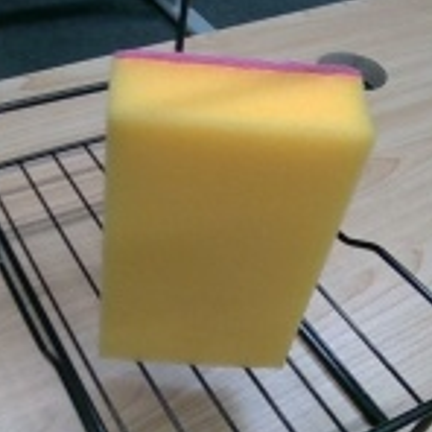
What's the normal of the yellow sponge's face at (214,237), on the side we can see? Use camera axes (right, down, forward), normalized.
[0.05, 0.68, -0.73]

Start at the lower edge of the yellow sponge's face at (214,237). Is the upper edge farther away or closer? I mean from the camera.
Closer

